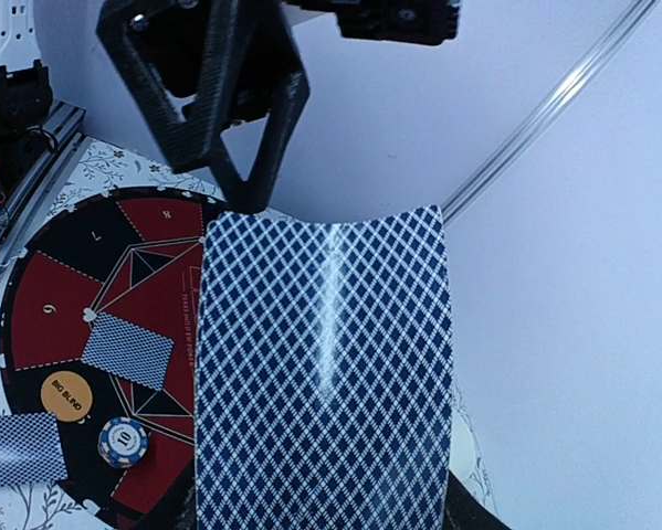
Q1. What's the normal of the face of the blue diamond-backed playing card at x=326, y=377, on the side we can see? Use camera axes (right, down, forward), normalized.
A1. [0.02, -0.40, -0.91]

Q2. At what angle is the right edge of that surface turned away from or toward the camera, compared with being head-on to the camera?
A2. away from the camera by 1 degree

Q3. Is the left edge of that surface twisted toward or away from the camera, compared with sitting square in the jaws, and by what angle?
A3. away from the camera by 1 degree

